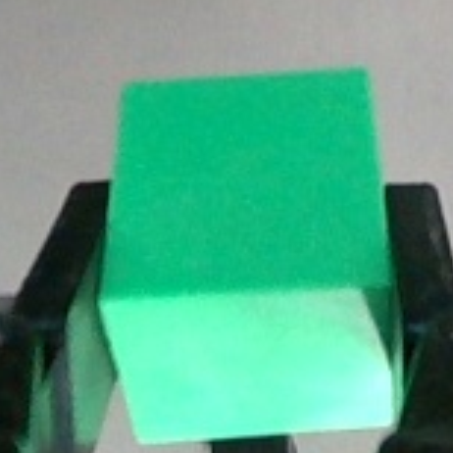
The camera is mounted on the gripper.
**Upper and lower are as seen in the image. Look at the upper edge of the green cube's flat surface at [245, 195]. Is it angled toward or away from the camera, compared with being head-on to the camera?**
away

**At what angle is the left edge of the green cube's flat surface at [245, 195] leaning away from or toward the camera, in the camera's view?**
away by 4°

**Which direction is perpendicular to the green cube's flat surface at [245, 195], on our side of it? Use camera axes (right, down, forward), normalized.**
(-0.06, -0.57, -0.82)

